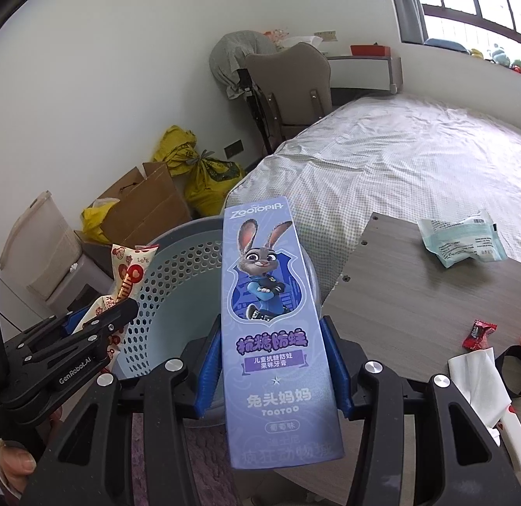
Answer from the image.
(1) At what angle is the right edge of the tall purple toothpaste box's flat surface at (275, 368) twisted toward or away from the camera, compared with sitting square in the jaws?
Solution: 10 degrees toward the camera
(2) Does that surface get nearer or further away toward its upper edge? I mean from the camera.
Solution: further away
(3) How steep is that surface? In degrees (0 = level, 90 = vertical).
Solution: 3 degrees
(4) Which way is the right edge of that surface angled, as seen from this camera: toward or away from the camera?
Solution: toward the camera
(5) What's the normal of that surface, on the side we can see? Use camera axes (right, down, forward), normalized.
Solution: (-0.20, -0.66, -0.72)
